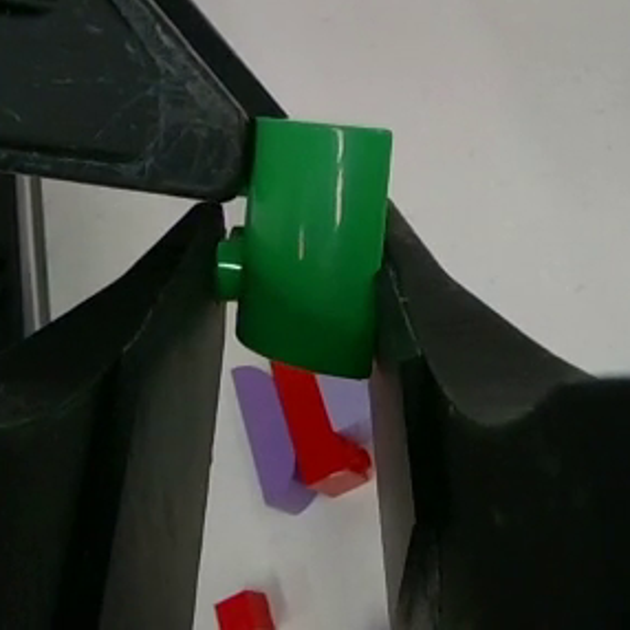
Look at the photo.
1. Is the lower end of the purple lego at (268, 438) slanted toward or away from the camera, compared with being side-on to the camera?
Toward the camera
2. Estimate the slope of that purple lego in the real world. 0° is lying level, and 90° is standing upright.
2°
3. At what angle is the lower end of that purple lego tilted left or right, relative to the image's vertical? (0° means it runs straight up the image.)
Right by 15°
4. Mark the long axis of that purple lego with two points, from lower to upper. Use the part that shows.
(289, 516) and (248, 363)
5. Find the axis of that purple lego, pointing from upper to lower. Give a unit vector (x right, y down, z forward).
[0.29, 0.87, -0.40]
